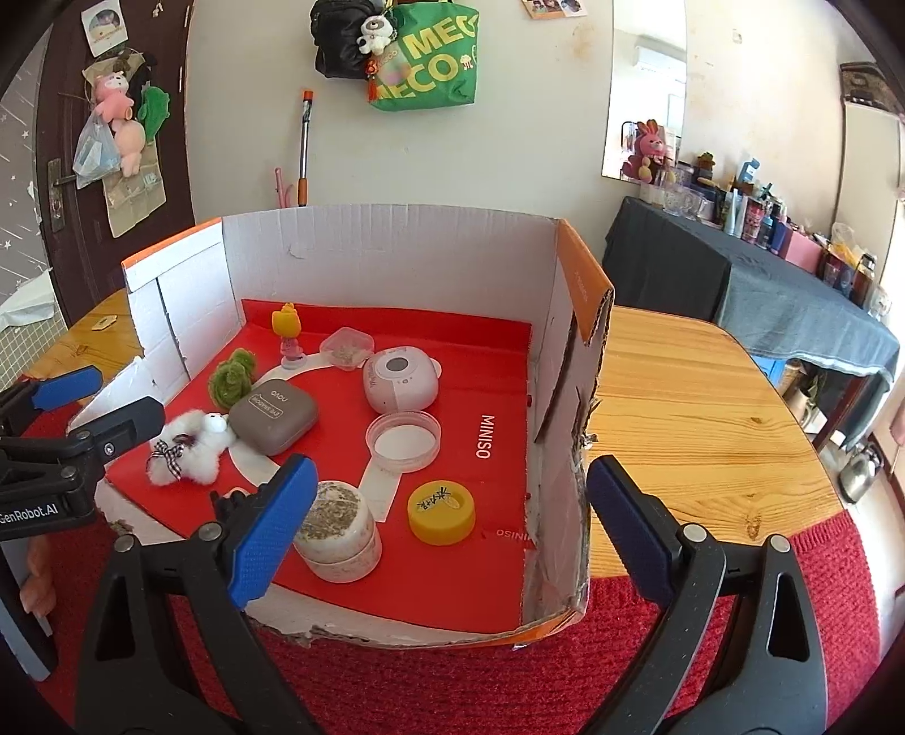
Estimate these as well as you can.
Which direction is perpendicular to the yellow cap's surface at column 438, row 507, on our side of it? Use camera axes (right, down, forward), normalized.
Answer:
[0.00, -0.76, -0.65]
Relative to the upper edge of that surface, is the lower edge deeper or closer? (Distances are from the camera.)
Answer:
closer
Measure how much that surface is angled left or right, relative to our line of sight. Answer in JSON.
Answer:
{"direction": "left", "degrees": 2}
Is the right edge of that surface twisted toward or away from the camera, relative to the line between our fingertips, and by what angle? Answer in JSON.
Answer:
{"direction": "toward", "degrees": 1}
